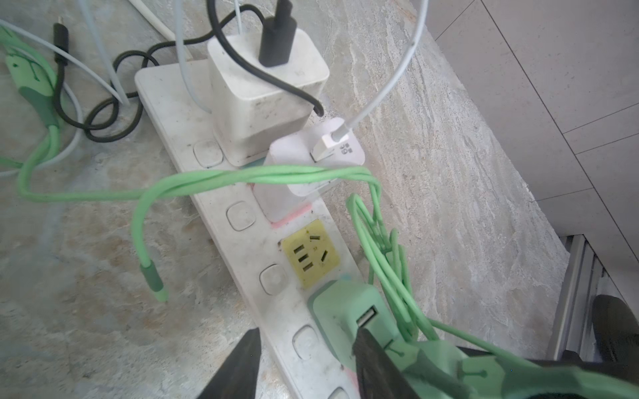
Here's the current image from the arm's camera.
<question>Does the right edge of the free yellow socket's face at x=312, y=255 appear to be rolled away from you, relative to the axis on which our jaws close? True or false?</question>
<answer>True</answer>
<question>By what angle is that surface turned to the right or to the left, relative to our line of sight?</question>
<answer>Right by 26°</answer>
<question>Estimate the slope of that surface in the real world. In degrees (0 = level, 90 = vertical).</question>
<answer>1°</answer>
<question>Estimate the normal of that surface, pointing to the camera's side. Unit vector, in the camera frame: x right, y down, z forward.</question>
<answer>x=0.46, y=-0.27, z=-0.85</answer>
